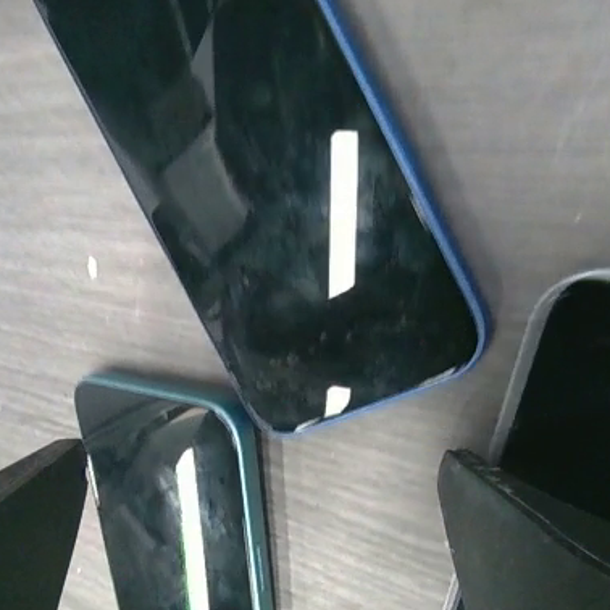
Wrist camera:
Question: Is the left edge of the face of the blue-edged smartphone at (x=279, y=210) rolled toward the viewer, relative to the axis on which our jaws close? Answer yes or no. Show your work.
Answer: Normal (right, down, forward): x=-0.49, y=0.23, z=-0.84
Line between the fingertips: x=1.00, y=0.01, z=0.05
Result: No.

